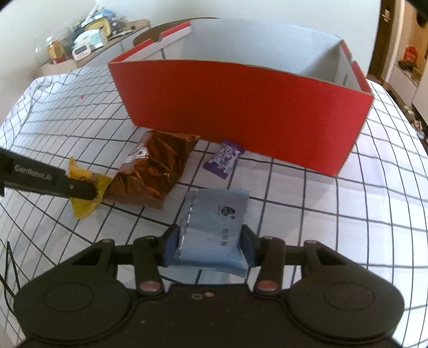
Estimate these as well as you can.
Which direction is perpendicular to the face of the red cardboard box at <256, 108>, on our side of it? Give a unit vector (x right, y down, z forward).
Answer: [-0.40, 0.80, -0.45]
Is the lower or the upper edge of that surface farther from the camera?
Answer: the lower edge
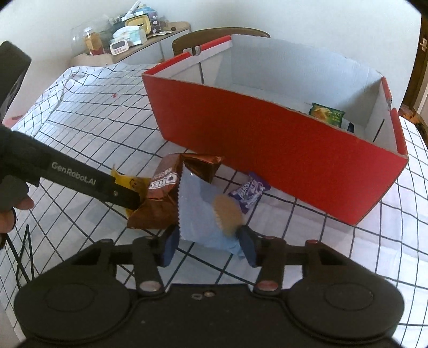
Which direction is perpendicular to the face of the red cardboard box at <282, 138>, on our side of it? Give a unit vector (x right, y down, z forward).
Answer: [-0.56, 0.72, -0.41]
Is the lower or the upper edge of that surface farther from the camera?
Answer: the lower edge
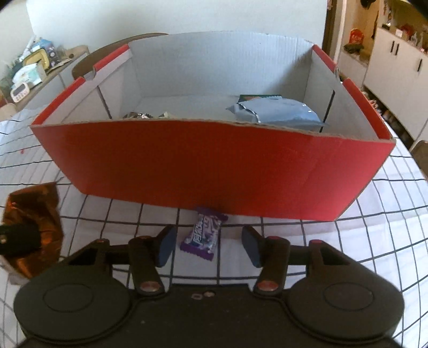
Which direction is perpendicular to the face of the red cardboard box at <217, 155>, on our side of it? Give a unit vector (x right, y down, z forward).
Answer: [-0.14, 0.83, -0.54]
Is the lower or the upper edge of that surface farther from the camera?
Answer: the lower edge
